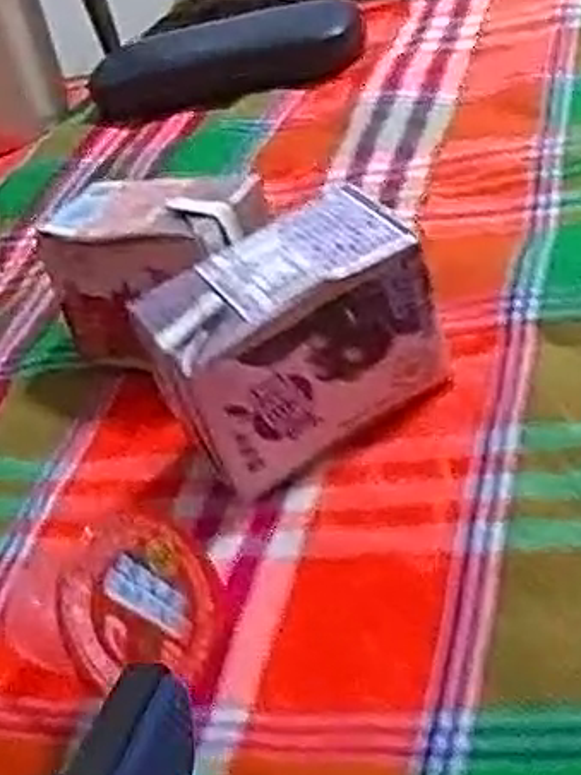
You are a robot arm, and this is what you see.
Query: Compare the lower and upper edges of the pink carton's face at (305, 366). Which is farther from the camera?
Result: lower
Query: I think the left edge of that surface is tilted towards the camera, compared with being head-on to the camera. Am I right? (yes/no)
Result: yes
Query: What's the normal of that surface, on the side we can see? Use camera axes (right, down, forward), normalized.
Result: [0.48, 0.47, -0.74]
